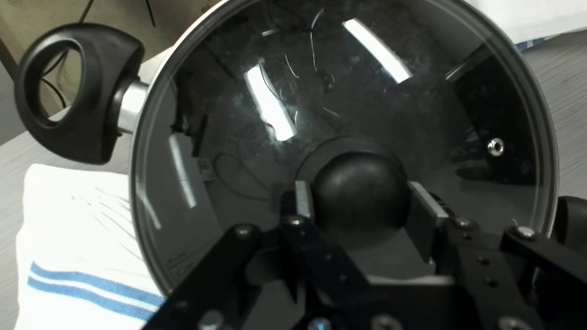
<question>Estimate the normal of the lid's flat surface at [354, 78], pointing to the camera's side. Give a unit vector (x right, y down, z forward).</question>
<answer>x=0.02, y=0.13, z=-0.99</answer>
